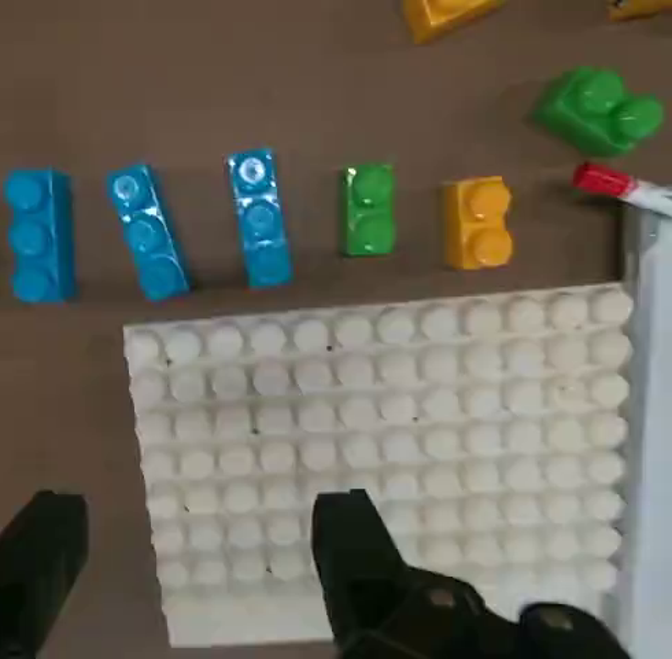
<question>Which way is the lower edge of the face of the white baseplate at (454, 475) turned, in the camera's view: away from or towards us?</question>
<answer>away</answer>
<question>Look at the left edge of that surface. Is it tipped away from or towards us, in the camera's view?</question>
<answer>towards</answer>
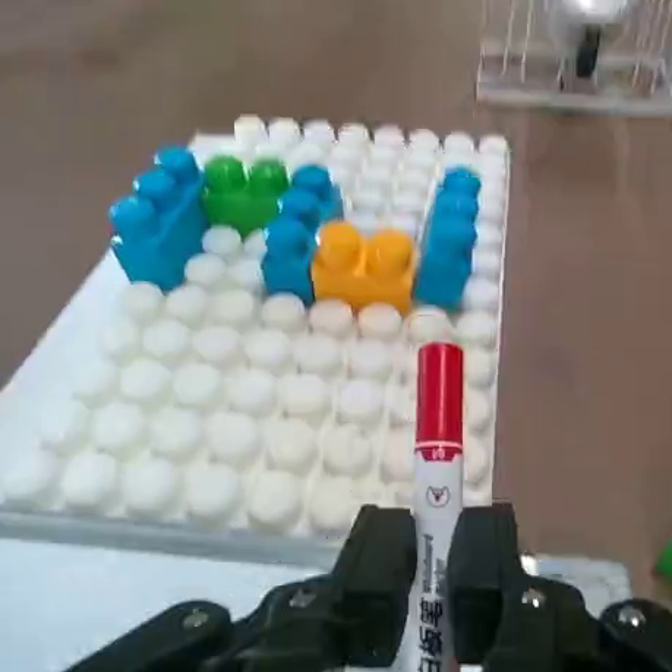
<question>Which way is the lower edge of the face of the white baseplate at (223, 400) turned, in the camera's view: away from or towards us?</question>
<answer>towards</answer>
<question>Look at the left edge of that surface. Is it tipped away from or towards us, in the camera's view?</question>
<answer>away</answer>
